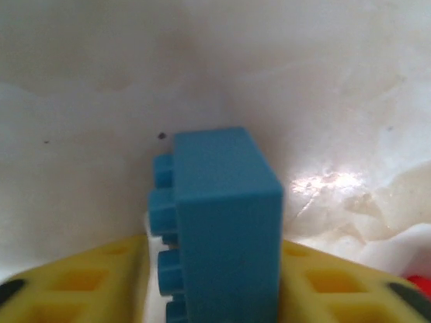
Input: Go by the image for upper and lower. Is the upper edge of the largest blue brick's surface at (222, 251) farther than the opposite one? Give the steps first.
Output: Normal (right, down, forward): x=0.14, y=0.45, z=-0.88
Result: No.
